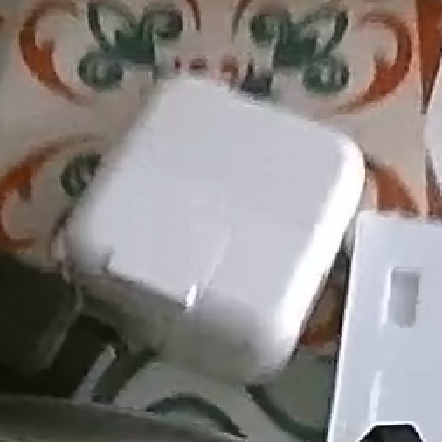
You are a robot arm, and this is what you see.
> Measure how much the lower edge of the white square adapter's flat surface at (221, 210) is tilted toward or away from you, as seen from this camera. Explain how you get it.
Normal (right, down, forward): x=0.07, y=-0.45, z=-0.89
Result: 27° toward
